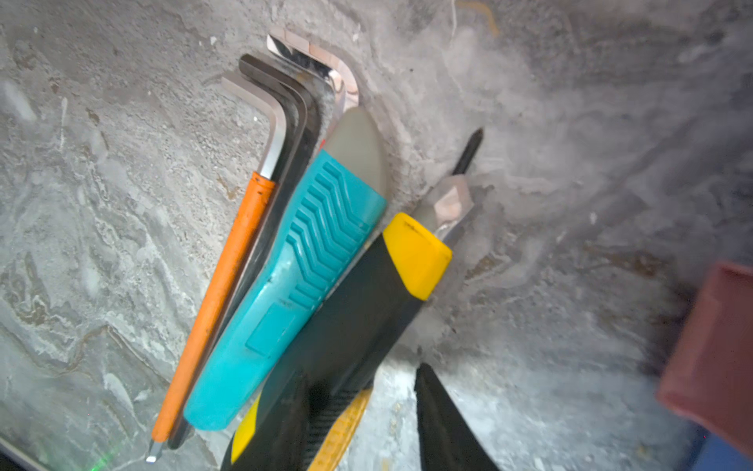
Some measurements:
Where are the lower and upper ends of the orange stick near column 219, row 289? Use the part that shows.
column 155, row 441 and column 266, row 176
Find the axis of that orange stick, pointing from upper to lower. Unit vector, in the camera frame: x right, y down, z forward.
[-0.49, 0.85, 0.20]
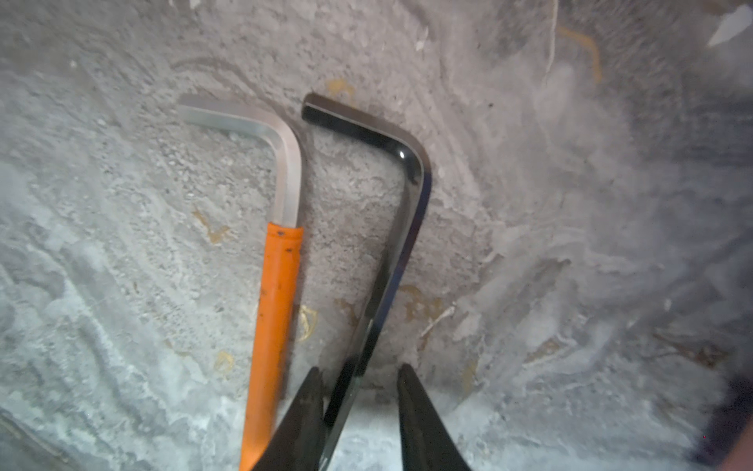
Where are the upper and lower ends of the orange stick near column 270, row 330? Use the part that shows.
column 283, row 224 and column 254, row 470
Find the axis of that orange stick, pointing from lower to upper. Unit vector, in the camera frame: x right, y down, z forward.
[0.18, -0.97, -0.18]
